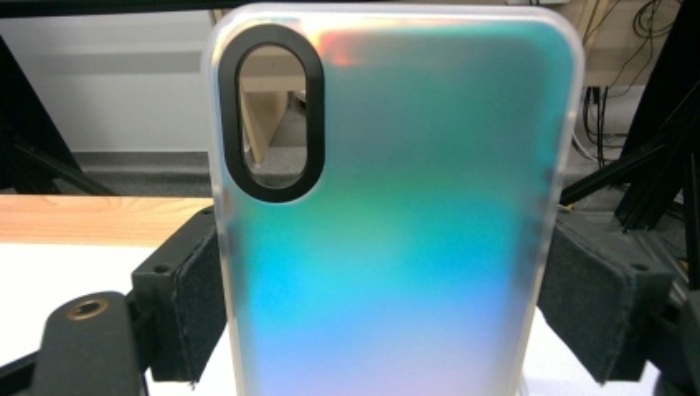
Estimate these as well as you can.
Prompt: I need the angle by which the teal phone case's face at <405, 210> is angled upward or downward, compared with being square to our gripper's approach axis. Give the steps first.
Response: Normal (right, down, forward): (0.02, 0.33, -0.94)
Fingers: (-0.01, -0.31, 0.95)
Result: 1° downward.

